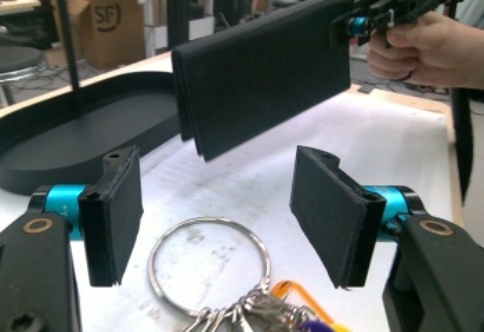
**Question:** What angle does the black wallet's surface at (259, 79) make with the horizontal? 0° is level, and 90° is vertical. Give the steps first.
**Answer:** Normal (right, down, forward): x=0.54, y=0.32, z=-0.78
Up: x=0.11, y=-0.82, z=-0.56
Result: 76°

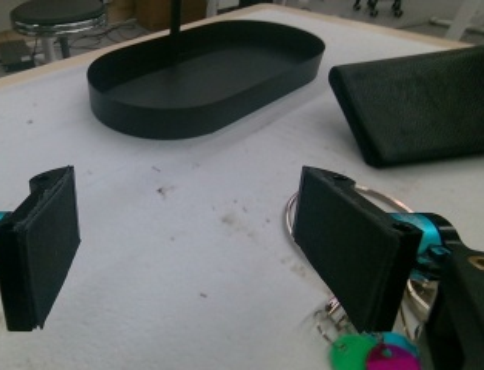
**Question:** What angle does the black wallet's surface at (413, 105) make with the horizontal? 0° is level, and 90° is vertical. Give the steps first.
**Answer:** Normal (right, down, forward): x=0.15, y=-0.33, z=-0.93
Up: x=0.15, y=-0.76, z=-0.64
Result: 30°

